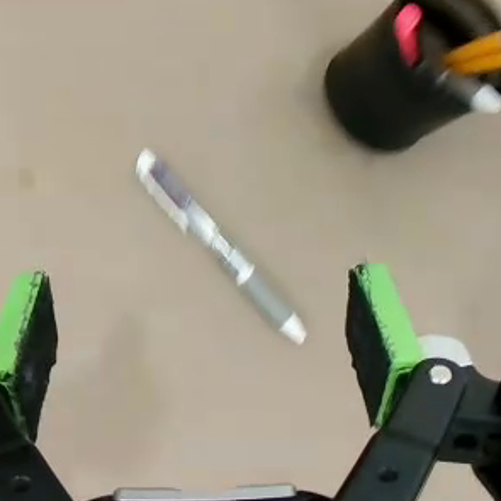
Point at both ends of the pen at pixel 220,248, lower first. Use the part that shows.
303,340 and 137,155
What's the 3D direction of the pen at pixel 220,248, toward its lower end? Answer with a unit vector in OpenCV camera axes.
(0.67, 0.74, 0.11)
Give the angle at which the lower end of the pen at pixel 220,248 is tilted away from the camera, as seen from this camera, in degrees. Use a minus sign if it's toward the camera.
4
